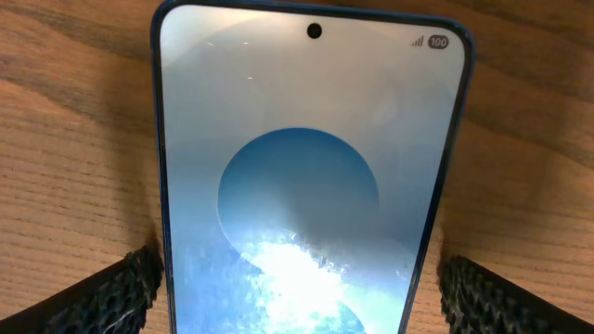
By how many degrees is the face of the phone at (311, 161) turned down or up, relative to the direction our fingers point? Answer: 10° up.
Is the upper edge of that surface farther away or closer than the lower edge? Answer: Closer.
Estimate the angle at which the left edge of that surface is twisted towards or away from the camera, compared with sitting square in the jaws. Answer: 2° towards.
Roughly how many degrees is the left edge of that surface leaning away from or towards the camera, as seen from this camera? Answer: 4° towards.
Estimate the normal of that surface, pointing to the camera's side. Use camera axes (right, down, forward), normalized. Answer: (0.03, 0.28, -0.96)
